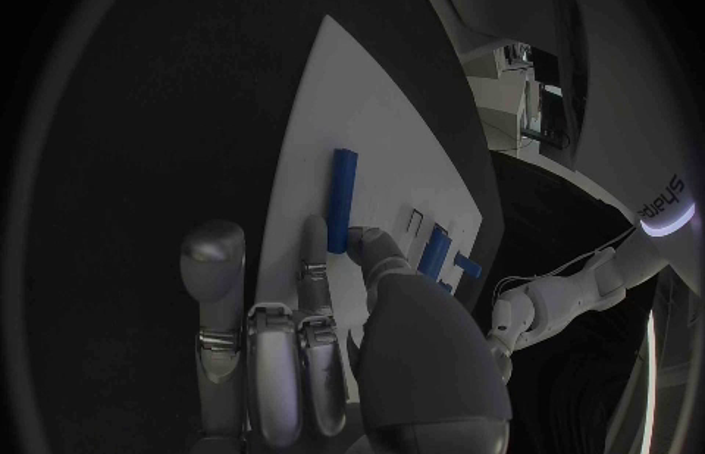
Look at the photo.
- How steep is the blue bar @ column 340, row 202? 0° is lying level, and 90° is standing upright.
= 1°
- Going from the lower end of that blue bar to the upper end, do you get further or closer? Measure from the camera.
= closer
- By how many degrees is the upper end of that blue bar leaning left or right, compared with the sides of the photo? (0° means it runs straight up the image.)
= 6° right
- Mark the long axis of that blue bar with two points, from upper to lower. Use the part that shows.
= column 346, row 150 and column 335, row 253
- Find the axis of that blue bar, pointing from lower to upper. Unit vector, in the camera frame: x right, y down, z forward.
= x=0.14, y=-0.94, z=-0.31
